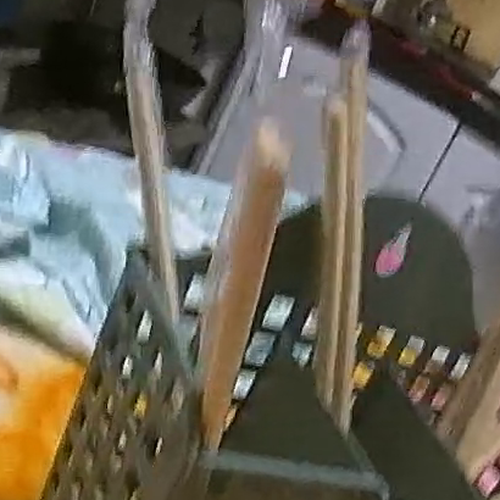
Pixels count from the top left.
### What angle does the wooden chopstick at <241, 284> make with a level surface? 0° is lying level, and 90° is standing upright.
67°

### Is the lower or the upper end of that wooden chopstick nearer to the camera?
The upper end

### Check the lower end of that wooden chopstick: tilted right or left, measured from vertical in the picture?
Left

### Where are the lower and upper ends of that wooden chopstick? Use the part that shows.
<202, 445> and <275, 123>

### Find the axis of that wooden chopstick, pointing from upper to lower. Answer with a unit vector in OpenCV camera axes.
x=-0.18, y=0.76, z=0.63

